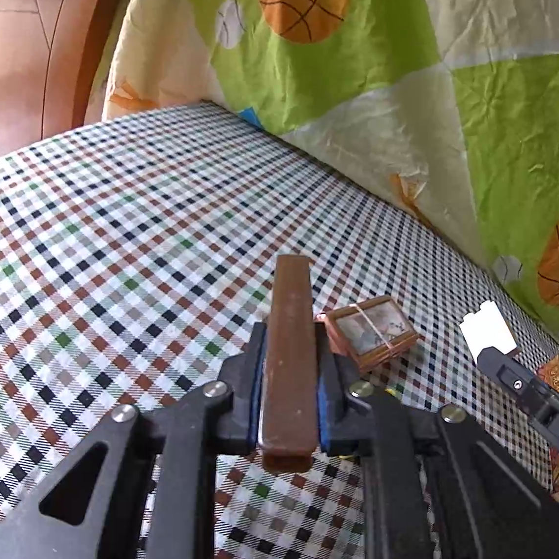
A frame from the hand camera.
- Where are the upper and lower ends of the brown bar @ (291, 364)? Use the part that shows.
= (294, 255) and (287, 472)
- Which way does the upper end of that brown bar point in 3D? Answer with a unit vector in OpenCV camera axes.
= (0.05, -0.58, 0.82)
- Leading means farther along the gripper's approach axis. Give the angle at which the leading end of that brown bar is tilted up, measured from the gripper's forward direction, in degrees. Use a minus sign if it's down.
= 15
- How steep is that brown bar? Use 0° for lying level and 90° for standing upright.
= 9 degrees.
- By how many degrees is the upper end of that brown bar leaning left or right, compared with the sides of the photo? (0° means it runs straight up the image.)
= 2 degrees right.
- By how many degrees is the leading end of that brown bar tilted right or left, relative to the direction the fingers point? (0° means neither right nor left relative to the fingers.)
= 2 degrees right.
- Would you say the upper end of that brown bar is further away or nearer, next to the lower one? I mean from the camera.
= Further away.
